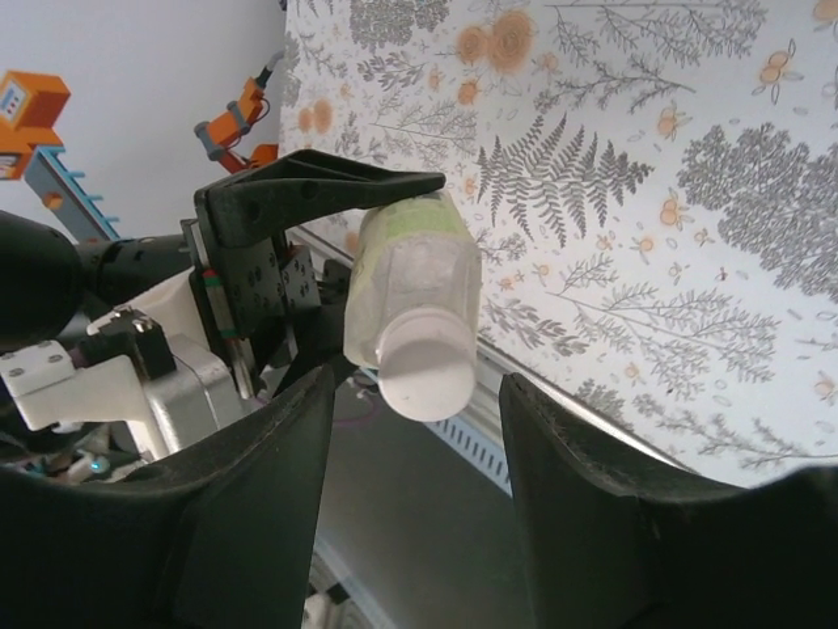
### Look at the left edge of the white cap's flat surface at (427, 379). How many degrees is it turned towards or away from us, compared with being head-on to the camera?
away from us by 2°

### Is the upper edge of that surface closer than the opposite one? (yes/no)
yes

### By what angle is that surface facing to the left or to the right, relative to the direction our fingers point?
to the left by 3°

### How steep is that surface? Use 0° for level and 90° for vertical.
44°

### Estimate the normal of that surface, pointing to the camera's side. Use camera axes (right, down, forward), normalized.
(-0.05, 0.27, -0.96)

